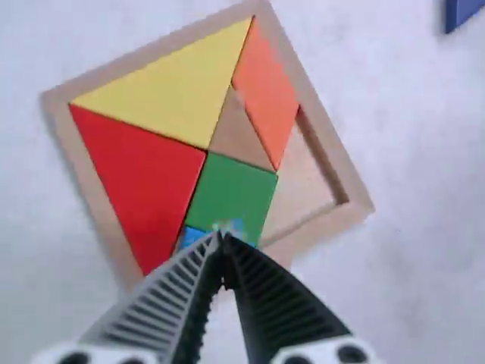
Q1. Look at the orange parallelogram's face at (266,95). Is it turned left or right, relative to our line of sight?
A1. Right.

